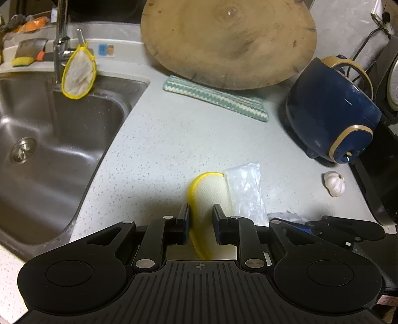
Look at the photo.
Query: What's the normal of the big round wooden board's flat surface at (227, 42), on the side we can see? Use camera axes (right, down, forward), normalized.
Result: [-0.11, 0.49, -0.87]
